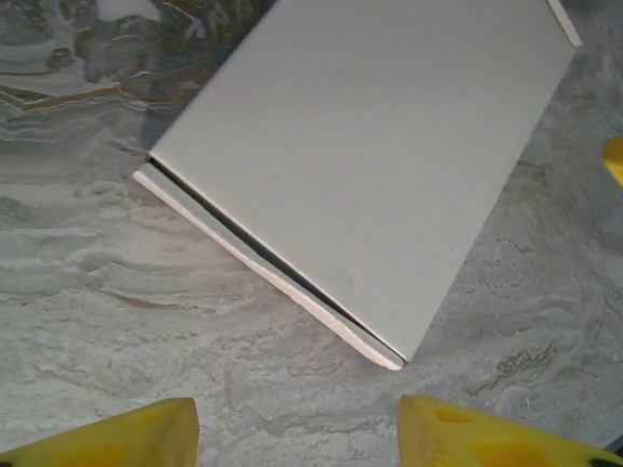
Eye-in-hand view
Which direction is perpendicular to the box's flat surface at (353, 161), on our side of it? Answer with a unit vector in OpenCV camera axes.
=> x=0.48, y=-0.05, z=-0.87
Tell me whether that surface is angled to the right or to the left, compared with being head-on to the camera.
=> To the right.
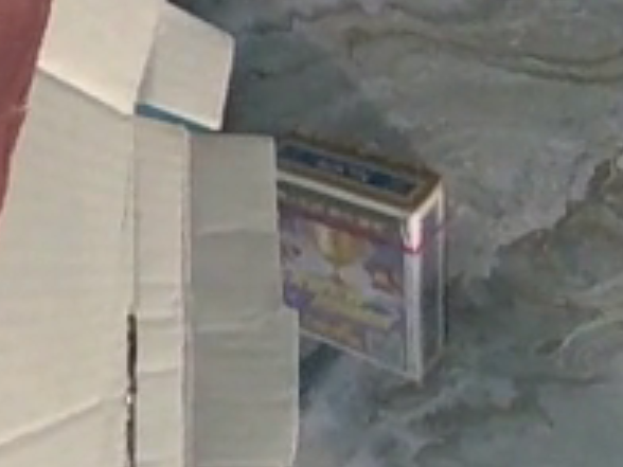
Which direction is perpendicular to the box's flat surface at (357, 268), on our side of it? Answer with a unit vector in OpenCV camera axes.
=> x=-0.52, y=0.63, z=-0.58
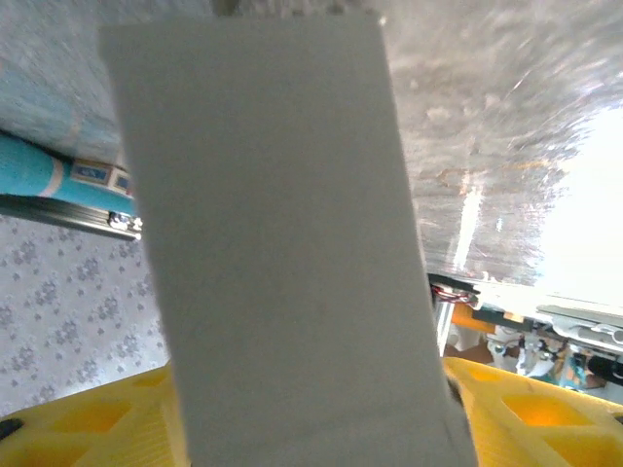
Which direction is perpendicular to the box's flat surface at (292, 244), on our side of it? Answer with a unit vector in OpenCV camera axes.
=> x=0.12, y=0.09, z=-0.99
